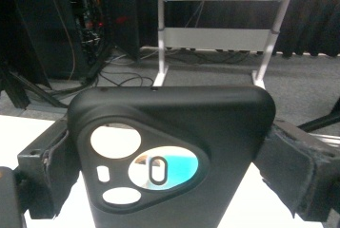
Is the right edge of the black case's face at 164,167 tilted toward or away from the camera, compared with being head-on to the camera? Away
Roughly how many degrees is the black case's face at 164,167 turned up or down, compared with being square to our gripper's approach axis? 10° down
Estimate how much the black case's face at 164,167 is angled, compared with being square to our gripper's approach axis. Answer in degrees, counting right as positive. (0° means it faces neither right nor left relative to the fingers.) 4
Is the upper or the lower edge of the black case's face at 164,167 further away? Lower
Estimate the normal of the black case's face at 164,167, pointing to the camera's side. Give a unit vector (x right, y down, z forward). x=0.17, y=0.45, z=-0.87
